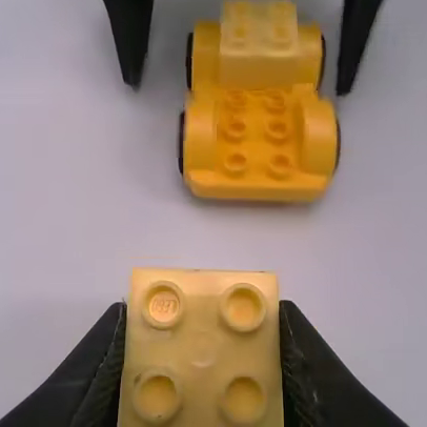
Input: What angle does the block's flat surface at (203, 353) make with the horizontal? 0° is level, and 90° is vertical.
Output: 10°
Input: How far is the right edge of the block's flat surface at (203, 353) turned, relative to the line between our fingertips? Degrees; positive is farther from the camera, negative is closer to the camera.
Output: -2
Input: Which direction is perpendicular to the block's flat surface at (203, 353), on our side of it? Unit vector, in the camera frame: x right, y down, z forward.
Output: (0.02, -0.31, -0.95)
